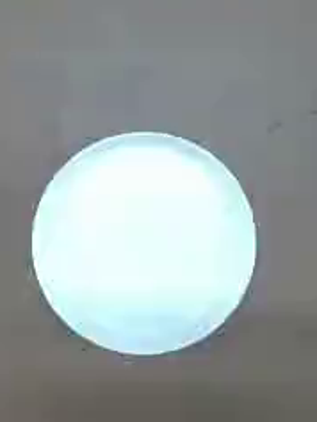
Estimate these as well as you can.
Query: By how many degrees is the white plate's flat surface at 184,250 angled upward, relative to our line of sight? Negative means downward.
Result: -7
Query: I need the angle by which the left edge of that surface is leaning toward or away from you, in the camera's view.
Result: toward by 6 degrees
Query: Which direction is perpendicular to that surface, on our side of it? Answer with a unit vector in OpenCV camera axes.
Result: x=0.06, y=0.06, z=-1.00
